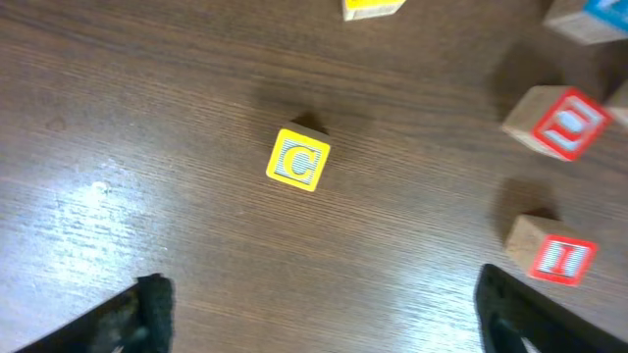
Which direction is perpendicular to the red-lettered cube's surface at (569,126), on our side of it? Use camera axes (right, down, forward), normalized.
(-0.07, 0.30, -0.95)

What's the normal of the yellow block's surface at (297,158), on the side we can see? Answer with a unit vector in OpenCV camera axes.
(-0.05, 0.31, -0.95)

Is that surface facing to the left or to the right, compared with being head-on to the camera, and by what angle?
6 deg left.

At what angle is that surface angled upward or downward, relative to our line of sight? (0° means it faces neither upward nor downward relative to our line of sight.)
15 deg down.

